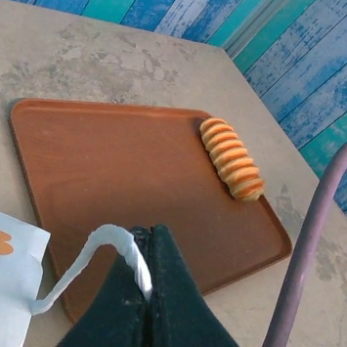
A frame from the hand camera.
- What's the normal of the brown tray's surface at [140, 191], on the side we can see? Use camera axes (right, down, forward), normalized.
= (0.59, -0.53, -0.61)
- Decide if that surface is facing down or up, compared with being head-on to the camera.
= Up.
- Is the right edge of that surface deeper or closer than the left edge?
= Deeper.
